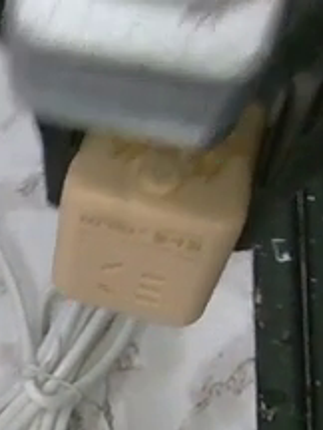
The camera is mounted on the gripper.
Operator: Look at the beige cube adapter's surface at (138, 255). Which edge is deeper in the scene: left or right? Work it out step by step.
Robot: Normal (right, down, forward): [-0.21, 0.68, -0.70]
Result: Left
